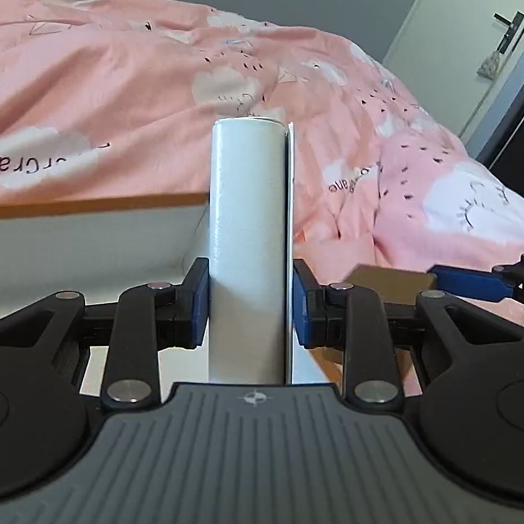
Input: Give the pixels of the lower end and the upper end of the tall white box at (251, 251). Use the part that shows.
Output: (250, 385) and (252, 116)
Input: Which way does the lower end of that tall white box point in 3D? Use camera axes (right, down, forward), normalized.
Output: (0.00, 1.00, 0.04)
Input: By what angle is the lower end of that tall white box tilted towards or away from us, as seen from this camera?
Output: 1 degree away from us
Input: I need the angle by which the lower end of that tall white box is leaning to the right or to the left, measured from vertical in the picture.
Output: 0 degrees
